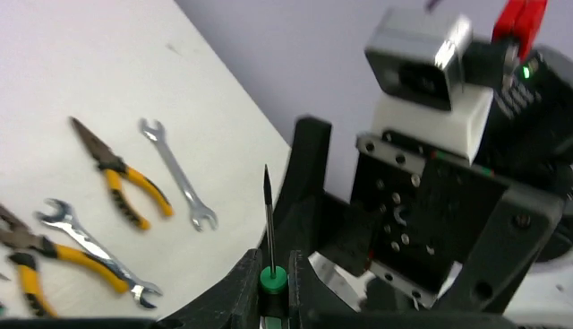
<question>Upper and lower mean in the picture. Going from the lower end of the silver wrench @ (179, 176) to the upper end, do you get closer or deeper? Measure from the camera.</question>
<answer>Deeper.</answer>
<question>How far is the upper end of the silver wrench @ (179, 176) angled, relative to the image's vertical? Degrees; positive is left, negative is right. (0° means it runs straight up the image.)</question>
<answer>29</answer>
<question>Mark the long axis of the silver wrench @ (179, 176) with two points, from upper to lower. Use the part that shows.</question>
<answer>(145, 116) and (210, 231)</answer>
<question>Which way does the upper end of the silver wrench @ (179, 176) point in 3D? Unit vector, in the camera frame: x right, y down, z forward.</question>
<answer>(-0.50, -0.84, 0.21)</answer>
